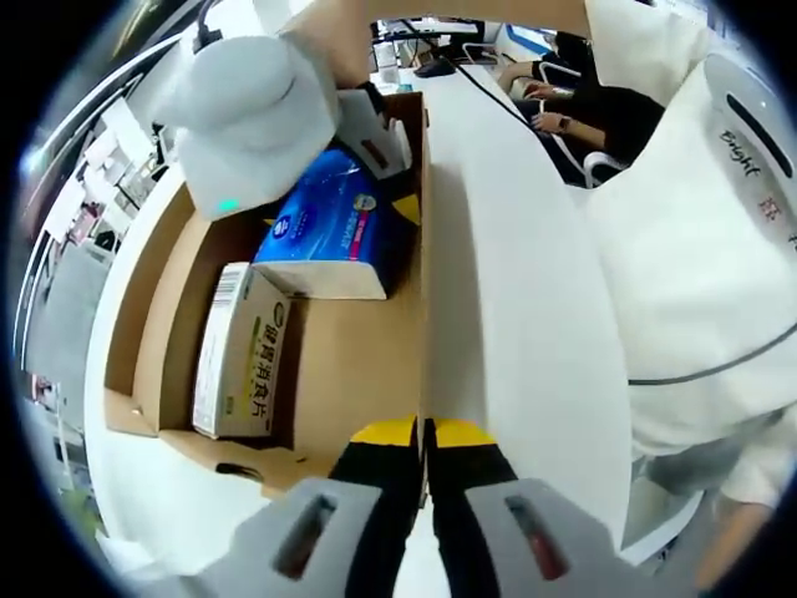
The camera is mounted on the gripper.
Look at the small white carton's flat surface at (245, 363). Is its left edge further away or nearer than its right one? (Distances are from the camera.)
nearer
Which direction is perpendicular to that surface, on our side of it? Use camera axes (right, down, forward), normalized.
[0.98, -0.01, -0.18]
